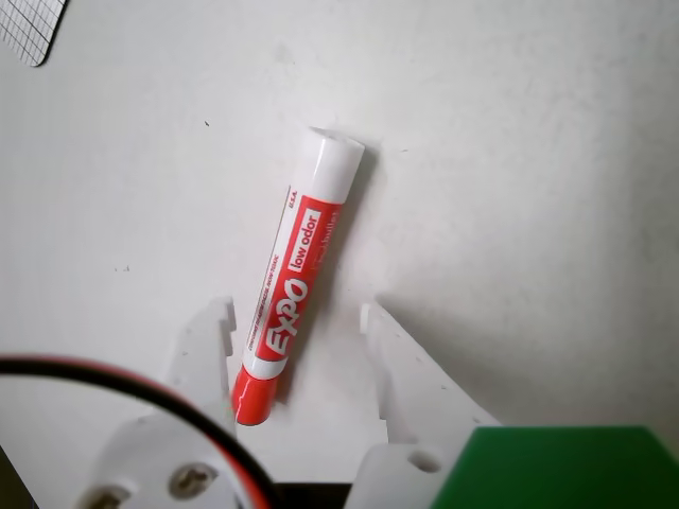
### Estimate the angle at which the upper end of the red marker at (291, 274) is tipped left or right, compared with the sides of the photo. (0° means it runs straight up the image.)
18 degrees right

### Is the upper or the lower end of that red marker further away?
lower

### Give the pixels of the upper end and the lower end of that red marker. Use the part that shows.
(337, 134) and (241, 423)

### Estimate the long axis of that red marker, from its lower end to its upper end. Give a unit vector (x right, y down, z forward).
(0.33, -0.86, -0.40)

